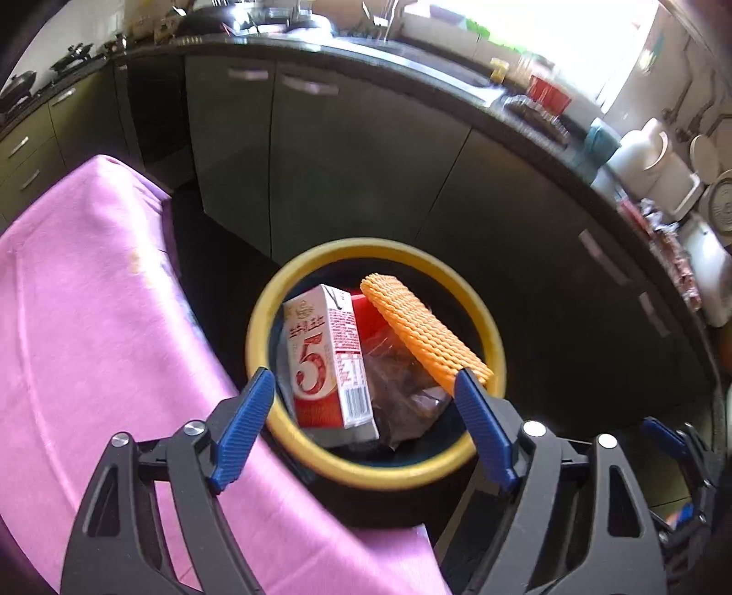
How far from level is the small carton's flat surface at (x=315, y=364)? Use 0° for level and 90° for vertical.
42°

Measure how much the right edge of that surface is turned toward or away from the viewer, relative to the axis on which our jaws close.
28° toward

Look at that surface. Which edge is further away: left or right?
left

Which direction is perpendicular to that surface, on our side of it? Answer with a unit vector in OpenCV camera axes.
x=-0.45, y=-0.29, z=-0.84

